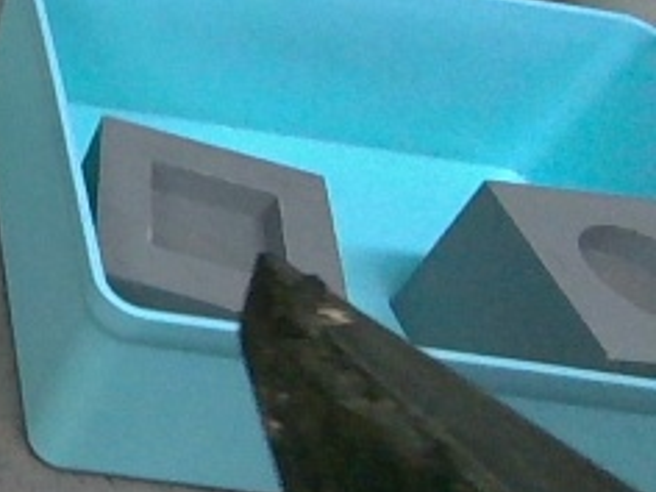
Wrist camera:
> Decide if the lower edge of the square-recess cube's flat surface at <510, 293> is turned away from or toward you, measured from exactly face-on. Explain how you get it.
Normal (right, down, forward): (-0.84, -0.14, -0.53)
Result: toward me
